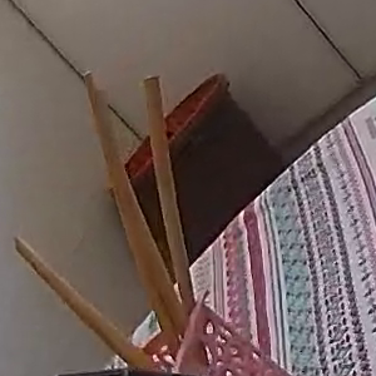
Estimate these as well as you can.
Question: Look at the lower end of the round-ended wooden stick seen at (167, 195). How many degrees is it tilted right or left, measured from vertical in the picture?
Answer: right by 9 deg

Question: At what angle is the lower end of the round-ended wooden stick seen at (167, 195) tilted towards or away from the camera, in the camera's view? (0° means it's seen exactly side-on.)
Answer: away by 4 deg

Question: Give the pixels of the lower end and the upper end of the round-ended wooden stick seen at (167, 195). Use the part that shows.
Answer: (190, 312) and (151, 76)

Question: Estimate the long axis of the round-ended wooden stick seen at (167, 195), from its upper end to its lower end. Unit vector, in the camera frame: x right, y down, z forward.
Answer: [0.19, 0.98, 0.06]

